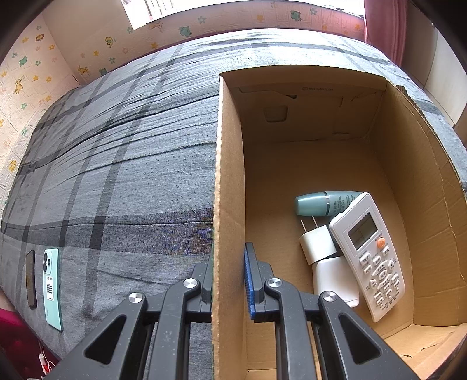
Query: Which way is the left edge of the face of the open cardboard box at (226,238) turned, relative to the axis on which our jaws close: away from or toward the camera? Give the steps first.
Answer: Normal (right, down, forward): x=0.93, y=-0.19, z=-0.31
Line between the fingertips: x=1.00, y=0.01, z=0.03
Result: toward
